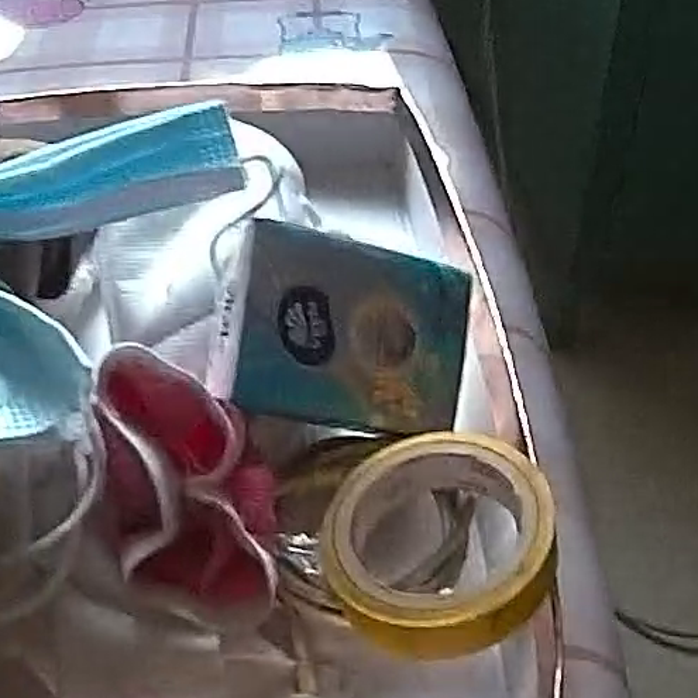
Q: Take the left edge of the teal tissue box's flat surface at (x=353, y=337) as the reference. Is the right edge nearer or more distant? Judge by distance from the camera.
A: More distant
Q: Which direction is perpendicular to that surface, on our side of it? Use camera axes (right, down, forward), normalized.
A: (0.45, -0.07, -0.89)
